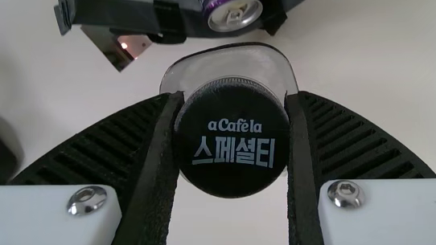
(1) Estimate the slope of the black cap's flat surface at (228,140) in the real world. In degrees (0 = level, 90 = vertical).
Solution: 11 degrees
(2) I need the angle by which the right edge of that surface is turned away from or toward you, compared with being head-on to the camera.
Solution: Toward by 6 degrees
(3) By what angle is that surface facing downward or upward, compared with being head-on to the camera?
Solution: Down by 15 degrees
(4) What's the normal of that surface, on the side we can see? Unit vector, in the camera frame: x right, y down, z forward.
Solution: [-0.14, 0.21, -0.97]
